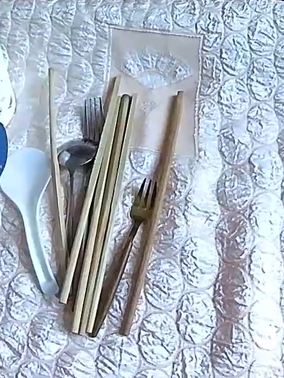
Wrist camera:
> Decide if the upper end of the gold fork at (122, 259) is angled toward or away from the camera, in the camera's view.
away from the camera
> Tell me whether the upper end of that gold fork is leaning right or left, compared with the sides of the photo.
right
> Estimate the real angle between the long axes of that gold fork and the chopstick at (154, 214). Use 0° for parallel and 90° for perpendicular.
6°
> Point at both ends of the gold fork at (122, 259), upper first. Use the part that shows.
(151, 180) and (91, 336)
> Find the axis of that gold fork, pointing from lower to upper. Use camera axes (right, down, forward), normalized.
x=0.31, y=-0.87, z=0.38
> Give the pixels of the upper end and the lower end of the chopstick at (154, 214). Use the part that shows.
(180, 91) and (124, 335)
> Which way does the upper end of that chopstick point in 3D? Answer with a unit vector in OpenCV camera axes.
x=0.21, y=-0.90, z=0.38
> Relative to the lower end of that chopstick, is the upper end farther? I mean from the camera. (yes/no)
yes
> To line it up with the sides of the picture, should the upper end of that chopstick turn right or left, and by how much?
turn it 13° left
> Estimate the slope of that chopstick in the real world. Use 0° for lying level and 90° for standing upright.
1°
